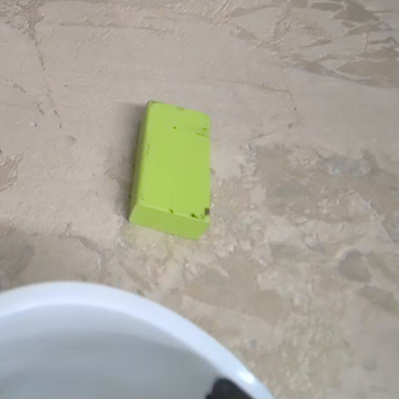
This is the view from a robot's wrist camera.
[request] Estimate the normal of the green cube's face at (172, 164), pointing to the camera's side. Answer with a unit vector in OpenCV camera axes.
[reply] (0.29, -0.55, -0.78)
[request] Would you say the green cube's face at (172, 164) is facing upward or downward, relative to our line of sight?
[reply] upward
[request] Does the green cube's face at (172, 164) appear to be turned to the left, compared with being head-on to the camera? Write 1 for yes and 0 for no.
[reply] 0
